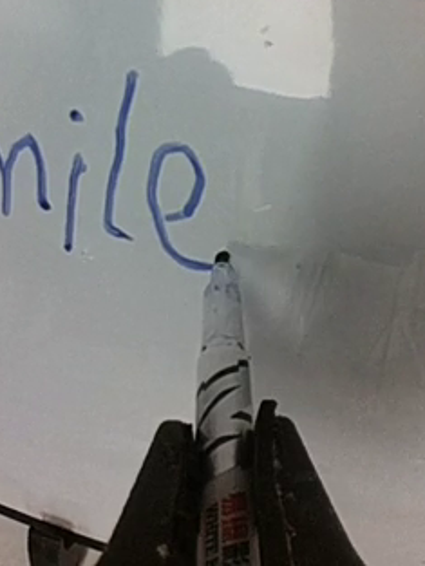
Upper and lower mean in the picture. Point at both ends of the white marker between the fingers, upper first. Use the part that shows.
(220, 252) and (228, 565)
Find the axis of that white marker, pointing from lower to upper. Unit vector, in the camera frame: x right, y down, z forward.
(0.00, -0.44, 0.90)
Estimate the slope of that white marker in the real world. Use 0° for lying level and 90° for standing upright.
37 deg.
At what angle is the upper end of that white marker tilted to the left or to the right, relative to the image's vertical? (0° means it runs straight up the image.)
1 deg to the left.
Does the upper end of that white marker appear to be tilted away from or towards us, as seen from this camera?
Away from us.
